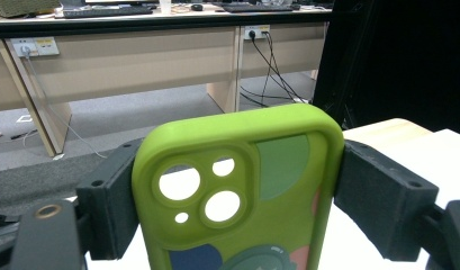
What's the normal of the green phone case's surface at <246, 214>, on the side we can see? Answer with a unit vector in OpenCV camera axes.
[0.23, 0.35, -0.91]
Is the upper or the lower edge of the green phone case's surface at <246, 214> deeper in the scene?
The lower edge
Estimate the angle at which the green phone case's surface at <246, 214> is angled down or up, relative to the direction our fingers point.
Down by 2°
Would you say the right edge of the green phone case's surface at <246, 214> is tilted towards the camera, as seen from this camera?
Nope
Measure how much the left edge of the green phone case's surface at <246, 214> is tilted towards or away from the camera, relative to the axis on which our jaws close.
Towards the camera by 12°
